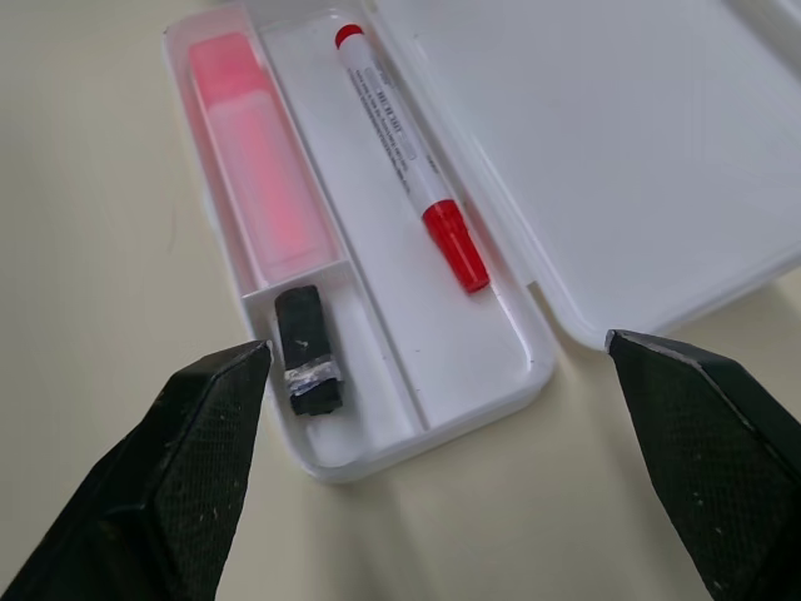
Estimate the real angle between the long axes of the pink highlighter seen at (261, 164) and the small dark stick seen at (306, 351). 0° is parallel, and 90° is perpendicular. 12 degrees
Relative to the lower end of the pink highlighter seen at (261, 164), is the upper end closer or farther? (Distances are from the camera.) farther
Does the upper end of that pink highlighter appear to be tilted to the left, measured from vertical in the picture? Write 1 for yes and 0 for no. 1
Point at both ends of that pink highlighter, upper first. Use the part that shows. (218, 37) and (298, 275)
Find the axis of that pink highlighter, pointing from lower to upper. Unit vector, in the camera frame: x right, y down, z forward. [-0.35, -0.91, 0.24]
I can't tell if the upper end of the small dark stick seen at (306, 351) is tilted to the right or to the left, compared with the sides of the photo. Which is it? left
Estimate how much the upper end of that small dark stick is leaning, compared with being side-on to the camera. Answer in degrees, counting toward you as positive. -20
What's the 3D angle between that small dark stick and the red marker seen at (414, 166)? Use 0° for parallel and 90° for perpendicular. 11 degrees
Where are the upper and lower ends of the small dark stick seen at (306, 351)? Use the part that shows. (296, 288) and (317, 415)
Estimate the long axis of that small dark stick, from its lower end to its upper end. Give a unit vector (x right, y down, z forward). [-0.23, -0.89, 0.40]
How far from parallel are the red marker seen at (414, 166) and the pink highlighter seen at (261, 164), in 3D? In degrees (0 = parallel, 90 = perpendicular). 6 degrees
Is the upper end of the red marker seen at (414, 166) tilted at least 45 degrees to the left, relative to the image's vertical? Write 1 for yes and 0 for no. 0
